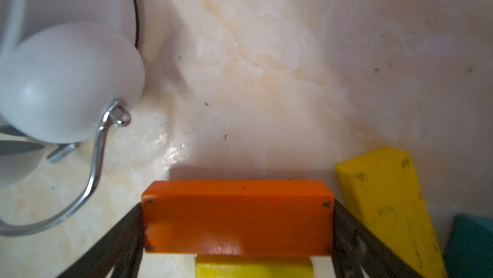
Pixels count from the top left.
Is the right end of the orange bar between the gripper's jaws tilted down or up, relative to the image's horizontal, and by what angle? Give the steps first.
Ends: right (338, 218); left (137, 220)
Result: 1 deg up
